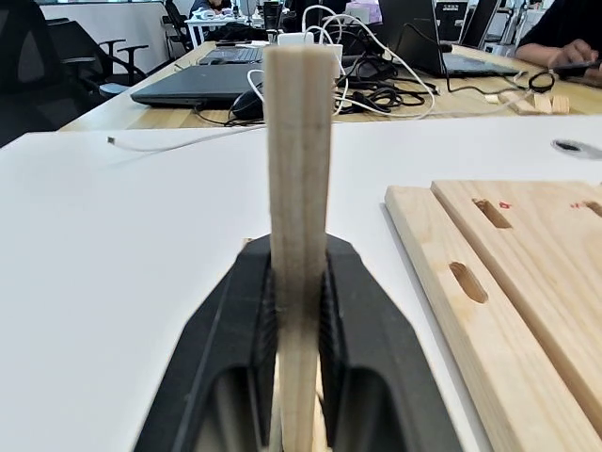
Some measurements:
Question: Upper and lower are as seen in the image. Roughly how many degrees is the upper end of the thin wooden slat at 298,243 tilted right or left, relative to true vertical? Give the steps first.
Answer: Ends: upper 300,45; lower 295,451
Axis, lower to upper (right, down, forward): [0.02, -0.93, -0.37]
Up: [-0.01, -0.79, -0.61]
Result: 2 degrees right

